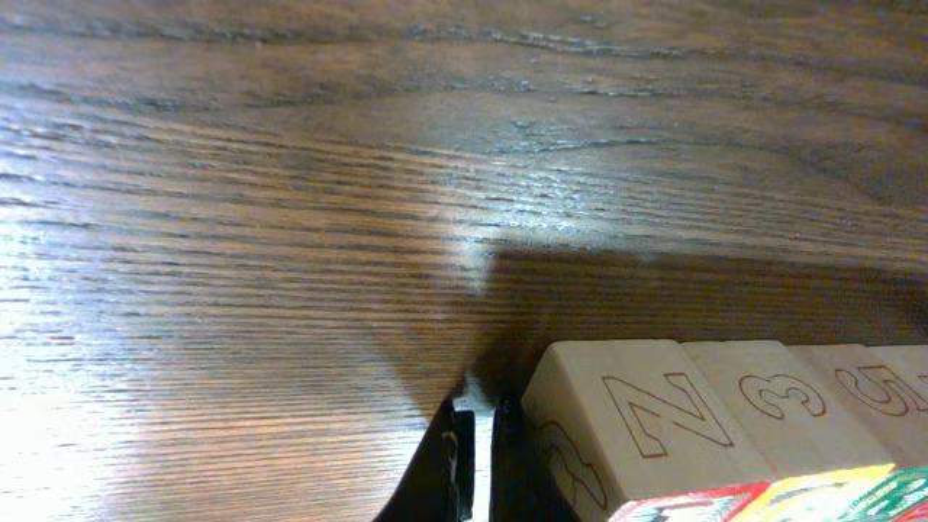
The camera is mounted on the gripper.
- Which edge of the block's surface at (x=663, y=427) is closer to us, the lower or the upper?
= the lower edge
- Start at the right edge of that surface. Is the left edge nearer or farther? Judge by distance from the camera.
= nearer
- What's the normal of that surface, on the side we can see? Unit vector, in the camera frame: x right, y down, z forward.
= x=0.27, y=-0.76, z=-0.60
